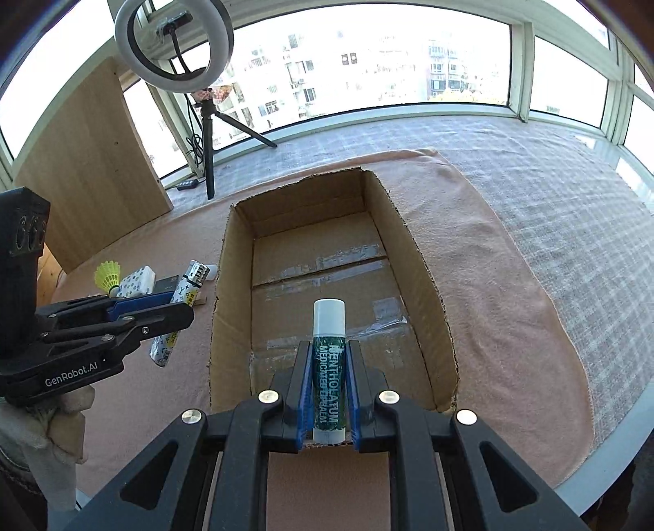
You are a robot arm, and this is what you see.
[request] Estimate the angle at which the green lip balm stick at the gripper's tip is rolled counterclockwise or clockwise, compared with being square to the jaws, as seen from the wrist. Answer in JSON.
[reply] {"direction": "CCW", "degrees": 1}
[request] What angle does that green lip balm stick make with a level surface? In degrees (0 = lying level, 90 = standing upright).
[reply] 16°
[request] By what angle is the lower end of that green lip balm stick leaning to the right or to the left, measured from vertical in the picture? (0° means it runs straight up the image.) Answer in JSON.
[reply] {"direction": "none", "degrees": 0}
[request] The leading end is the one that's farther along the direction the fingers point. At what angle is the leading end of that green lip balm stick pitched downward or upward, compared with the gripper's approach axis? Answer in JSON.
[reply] {"direction": "up", "degrees": 58}
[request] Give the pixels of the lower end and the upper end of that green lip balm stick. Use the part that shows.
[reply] (330, 445) and (329, 298)
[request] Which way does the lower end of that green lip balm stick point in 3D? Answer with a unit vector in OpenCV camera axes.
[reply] (0.01, 0.93, -0.37)
